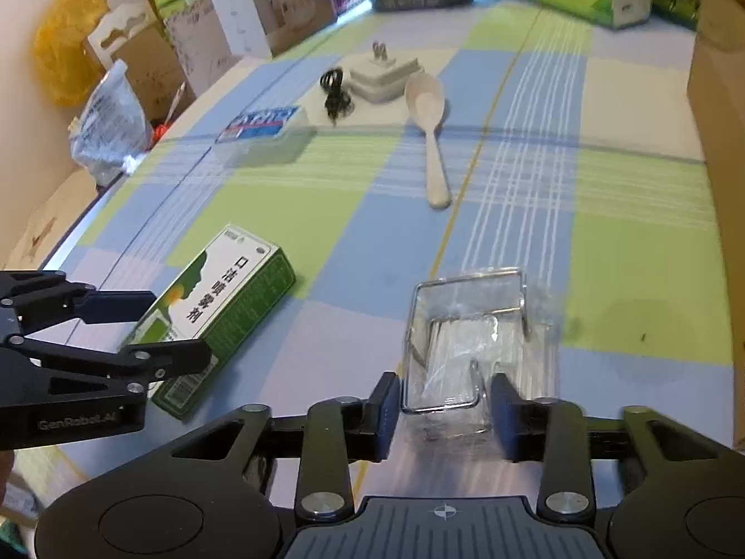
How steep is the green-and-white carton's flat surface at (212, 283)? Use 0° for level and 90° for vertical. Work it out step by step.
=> Normal (right, down, forward): (-0.20, -0.60, -0.78)
Up: (-0.26, -0.59, -0.77)
Result: 4°
